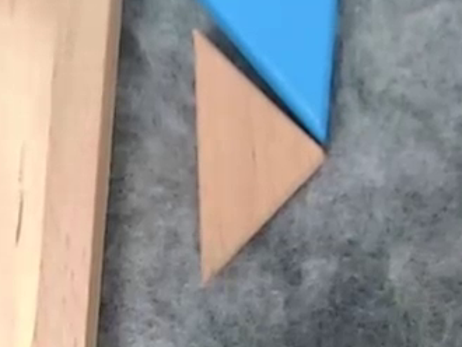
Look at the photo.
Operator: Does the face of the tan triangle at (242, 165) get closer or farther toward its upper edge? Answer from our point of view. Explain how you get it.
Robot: Normal (right, down, forward): [0.01, -0.18, -0.98]
Result: farther
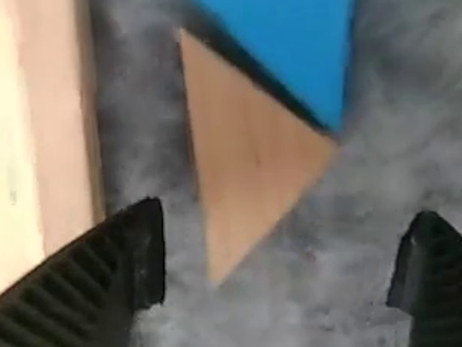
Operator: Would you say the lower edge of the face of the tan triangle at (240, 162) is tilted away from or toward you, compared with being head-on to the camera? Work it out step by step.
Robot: Normal (right, down, forward): [0.02, 0.42, -0.91]
Result: away from me
